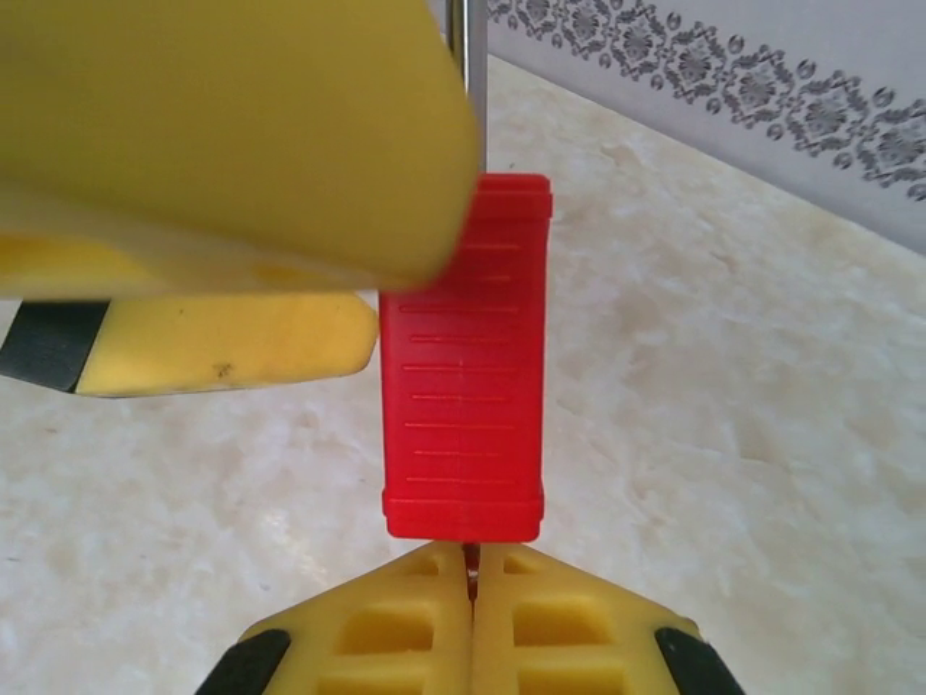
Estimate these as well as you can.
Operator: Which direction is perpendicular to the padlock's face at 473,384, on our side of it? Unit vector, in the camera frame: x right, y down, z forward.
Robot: (-0.03, 0.16, -0.99)
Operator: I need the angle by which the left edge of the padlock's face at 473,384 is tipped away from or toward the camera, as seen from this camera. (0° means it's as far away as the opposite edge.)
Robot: away from the camera by 1 degree
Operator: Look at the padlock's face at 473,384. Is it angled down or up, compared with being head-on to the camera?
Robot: down
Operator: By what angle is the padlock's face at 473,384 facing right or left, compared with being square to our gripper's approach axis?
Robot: left by 2 degrees
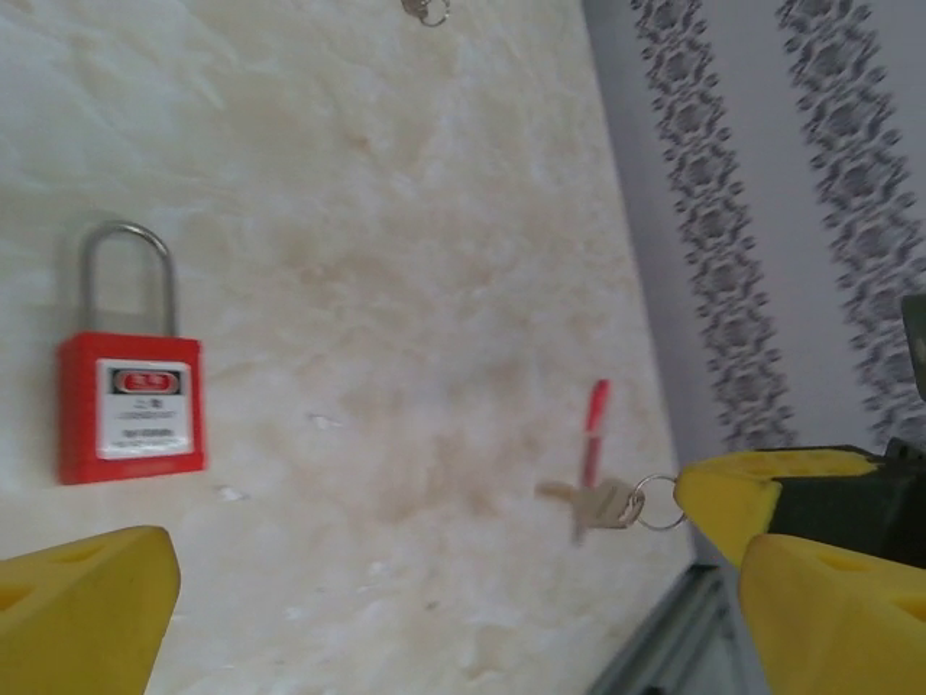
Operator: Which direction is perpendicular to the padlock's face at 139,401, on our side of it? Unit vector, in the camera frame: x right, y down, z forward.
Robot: (0.78, -0.18, -0.60)
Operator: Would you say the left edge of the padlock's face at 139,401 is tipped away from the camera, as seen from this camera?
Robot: no
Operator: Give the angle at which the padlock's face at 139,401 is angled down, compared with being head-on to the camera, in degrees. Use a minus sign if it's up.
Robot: -7
